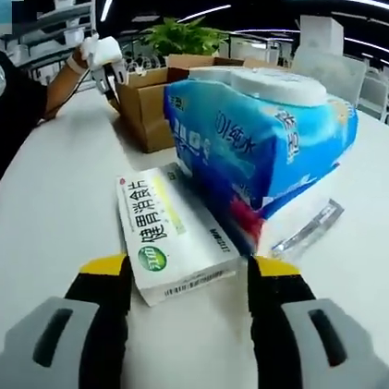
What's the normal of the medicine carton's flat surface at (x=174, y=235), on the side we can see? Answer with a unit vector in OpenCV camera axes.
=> (-0.01, -0.76, -0.65)
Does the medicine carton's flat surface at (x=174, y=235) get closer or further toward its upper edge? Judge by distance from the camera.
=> Further.
